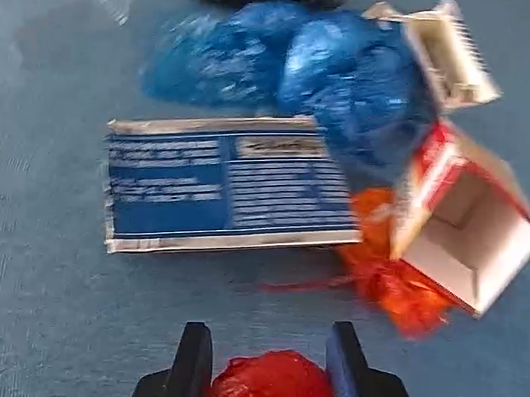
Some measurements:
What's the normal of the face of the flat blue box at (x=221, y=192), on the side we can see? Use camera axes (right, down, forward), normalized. x=0.22, y=-0.49, z=-0.84
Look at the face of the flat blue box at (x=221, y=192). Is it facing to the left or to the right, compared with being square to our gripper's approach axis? right
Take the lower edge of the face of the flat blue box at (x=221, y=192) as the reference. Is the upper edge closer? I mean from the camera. no
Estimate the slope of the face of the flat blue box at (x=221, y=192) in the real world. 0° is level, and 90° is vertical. 4°
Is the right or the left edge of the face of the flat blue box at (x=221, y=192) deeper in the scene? right
